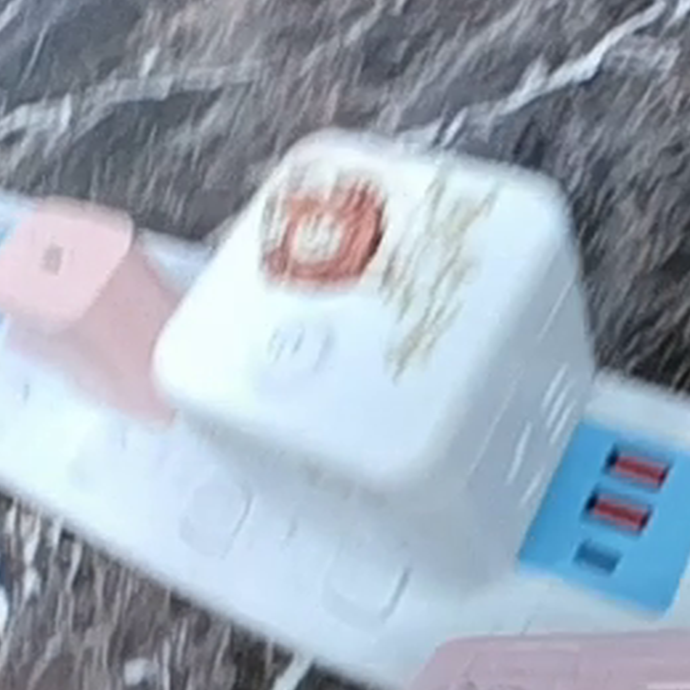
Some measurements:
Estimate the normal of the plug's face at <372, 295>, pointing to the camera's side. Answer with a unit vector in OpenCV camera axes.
(-0.31, -0.52, -0.79)
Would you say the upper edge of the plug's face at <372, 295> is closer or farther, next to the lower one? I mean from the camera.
Farther
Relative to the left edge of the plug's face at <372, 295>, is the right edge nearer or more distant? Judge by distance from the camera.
Nearer
